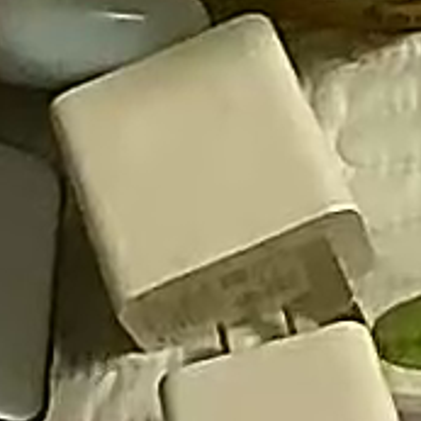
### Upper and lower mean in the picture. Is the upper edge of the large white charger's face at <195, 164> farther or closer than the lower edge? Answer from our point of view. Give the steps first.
Normal (right, down, forward): (-0.21, -0.47, -0.86)
Result: farther

